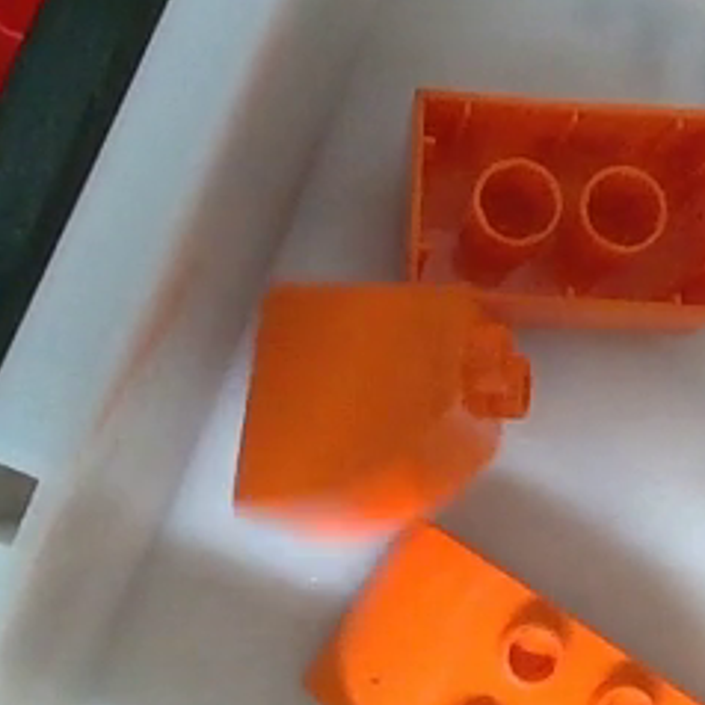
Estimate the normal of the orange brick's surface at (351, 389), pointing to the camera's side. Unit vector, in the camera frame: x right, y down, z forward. [-0.41, -0.06, -0.91]
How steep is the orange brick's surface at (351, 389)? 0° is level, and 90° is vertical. 27°.
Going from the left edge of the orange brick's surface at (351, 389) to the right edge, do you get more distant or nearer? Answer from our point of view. Nearer.
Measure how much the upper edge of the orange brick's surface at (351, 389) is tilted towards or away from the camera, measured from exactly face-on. Away from the camera by 2°.
